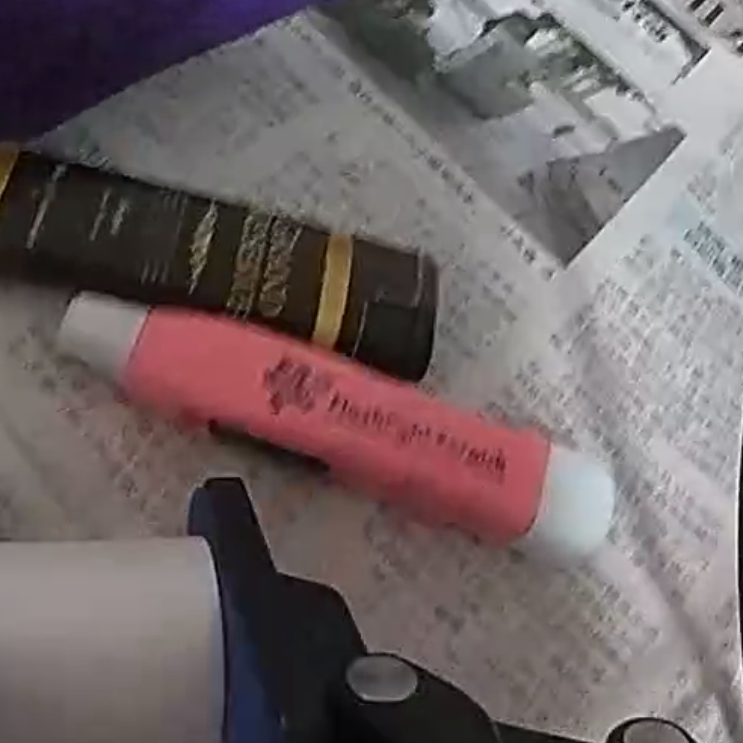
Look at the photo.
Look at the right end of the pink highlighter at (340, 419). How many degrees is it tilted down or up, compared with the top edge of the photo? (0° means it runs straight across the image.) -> 22 degrees down
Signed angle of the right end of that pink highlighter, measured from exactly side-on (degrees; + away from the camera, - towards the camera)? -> 9
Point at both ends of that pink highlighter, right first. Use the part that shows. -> (612, 525) and (66, 310)
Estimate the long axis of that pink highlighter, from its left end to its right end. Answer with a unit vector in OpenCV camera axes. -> [0.92, 0.36, 0.16]
